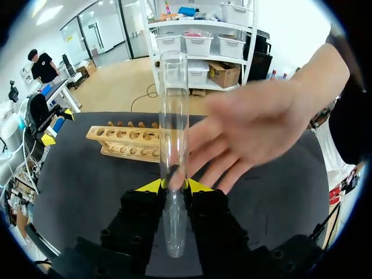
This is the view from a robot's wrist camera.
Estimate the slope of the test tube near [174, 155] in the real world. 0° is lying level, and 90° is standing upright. 30 deg.
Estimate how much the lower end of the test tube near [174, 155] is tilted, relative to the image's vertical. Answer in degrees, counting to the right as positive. 0
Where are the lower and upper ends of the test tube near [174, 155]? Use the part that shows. [175, 257] and [175, 51]
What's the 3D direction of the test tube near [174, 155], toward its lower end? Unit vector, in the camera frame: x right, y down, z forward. x=0.00, y=1.00, z=-0.04
